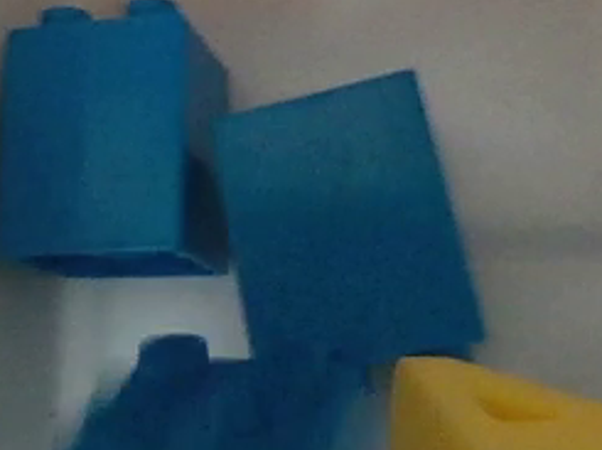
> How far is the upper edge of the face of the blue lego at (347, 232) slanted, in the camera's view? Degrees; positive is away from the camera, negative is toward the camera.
8
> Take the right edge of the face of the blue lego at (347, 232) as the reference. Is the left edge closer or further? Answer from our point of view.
further
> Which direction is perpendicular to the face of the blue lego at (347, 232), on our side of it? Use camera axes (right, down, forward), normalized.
x=-0.19, y=-0.14, z=-0.97
